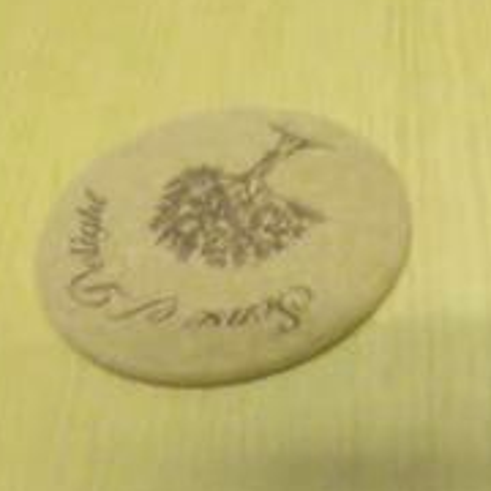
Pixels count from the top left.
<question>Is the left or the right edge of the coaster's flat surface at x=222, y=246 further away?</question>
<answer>The left edge</answer>
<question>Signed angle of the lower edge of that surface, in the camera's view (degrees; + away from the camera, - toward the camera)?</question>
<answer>-40</answer>
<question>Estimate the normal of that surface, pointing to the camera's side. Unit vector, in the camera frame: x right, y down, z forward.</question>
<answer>[-0.13, -0.63, -0.76]</answer>
